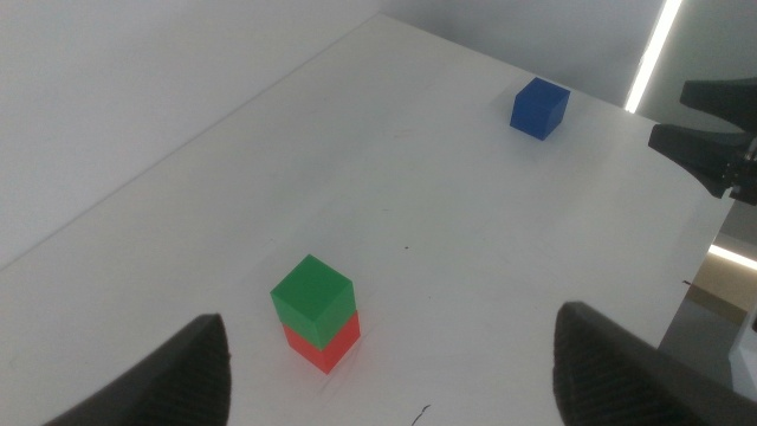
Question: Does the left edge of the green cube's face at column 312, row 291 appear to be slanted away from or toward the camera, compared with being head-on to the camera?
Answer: away from the camera

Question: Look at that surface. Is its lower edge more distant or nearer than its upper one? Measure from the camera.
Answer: nearer

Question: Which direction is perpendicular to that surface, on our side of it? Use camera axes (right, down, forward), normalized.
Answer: x=-0.08, y=-0.64, z=-0.77

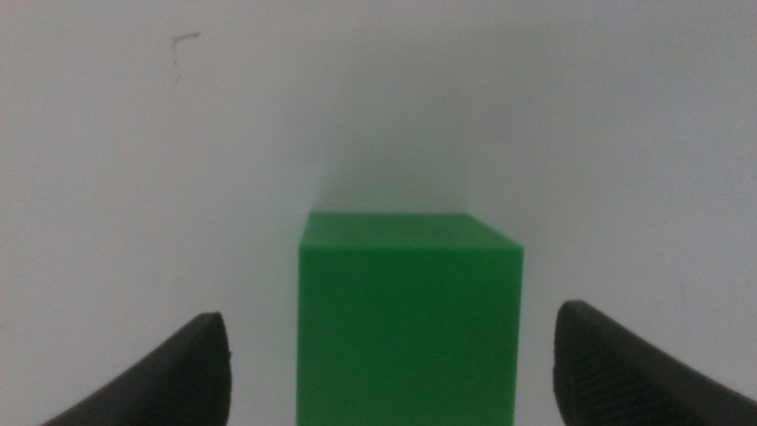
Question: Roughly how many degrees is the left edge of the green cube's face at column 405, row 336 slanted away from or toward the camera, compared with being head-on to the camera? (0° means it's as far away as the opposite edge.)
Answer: 9 degrees toward the camera

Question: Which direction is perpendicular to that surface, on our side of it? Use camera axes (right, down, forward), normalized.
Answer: x=0.10, y=0.06, z=-0.99

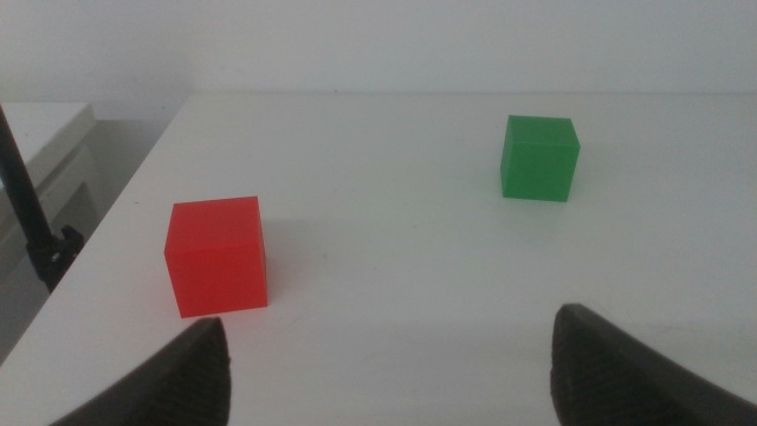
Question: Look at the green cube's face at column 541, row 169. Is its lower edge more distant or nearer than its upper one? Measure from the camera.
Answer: more distant

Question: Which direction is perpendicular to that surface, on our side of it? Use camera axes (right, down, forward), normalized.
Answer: x=-0.18, y=0.58, z=-0.79

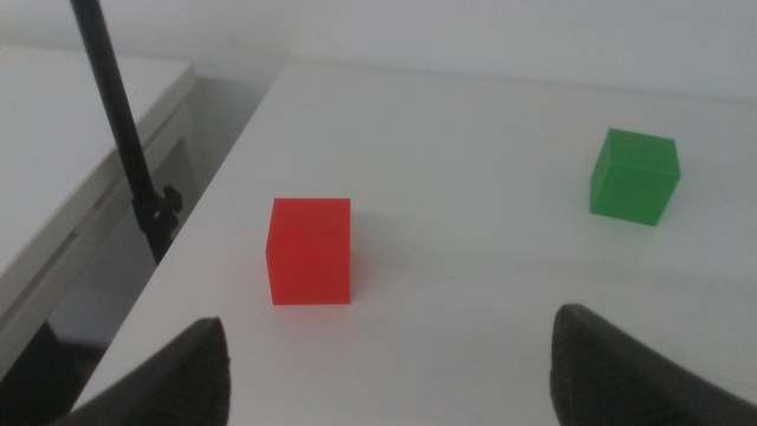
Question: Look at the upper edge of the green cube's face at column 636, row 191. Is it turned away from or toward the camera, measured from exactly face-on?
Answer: toward the camera

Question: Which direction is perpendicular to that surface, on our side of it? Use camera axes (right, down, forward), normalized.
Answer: x=-0.34, y=0.64, z=-0.69

